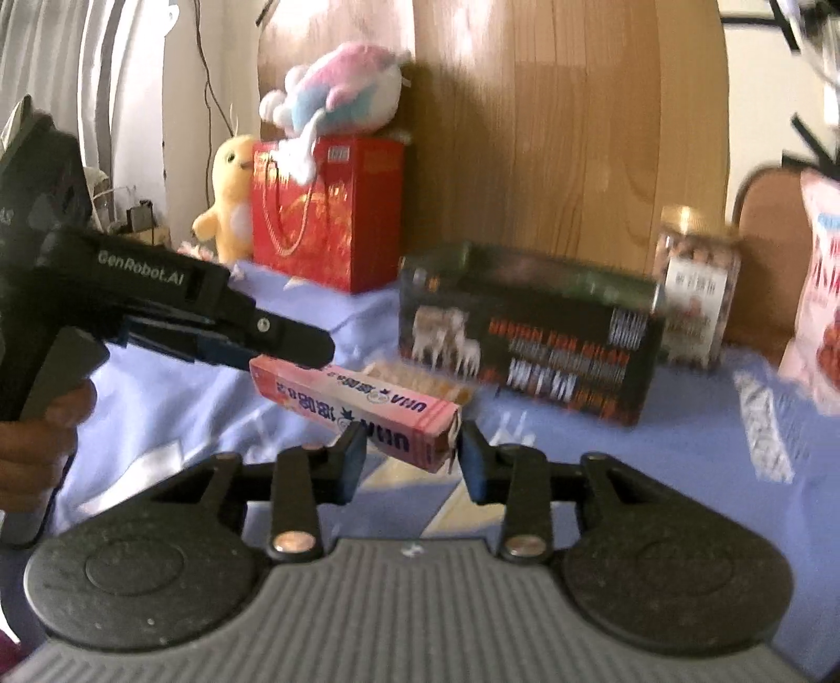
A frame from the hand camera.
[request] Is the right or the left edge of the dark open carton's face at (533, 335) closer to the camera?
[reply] The right edge
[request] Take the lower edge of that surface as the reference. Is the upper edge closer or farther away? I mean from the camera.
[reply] Closer
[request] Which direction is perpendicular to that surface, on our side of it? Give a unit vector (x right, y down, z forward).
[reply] x=-0.53, y=0.30, z=-0.79
